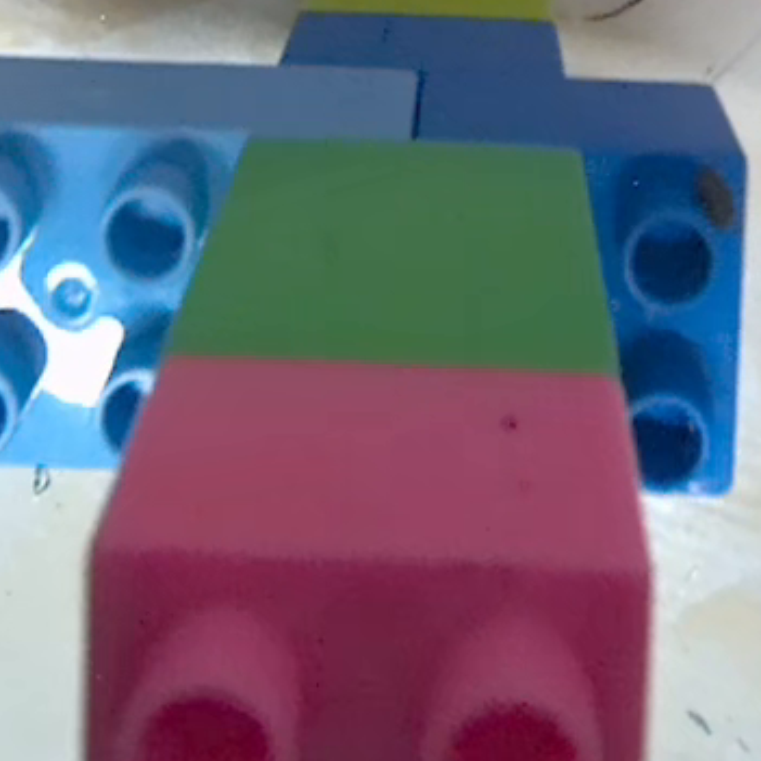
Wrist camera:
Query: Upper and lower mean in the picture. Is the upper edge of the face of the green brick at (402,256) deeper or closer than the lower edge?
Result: Deeper
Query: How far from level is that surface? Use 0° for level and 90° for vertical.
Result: 89°
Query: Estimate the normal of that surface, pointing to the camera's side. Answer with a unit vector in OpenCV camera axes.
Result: x=0.04, y=-0.87, z=-0.49
